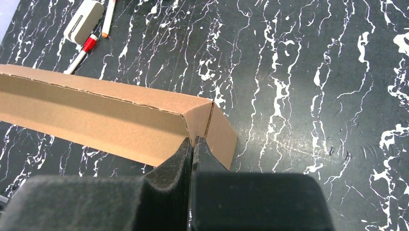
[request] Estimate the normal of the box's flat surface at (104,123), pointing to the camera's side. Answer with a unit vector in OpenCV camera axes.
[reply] [-0.24, 0.00, -0.97]
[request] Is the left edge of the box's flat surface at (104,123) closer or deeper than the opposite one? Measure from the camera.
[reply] Deeper
